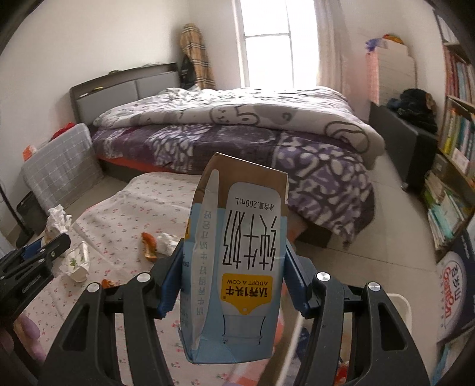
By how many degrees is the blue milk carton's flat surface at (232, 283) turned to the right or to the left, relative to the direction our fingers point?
13° right.
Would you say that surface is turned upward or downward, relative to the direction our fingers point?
Up.
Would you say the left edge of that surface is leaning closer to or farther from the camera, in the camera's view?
Closer.
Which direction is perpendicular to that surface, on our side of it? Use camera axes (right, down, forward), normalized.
[0.22, -0.31, -0.93]
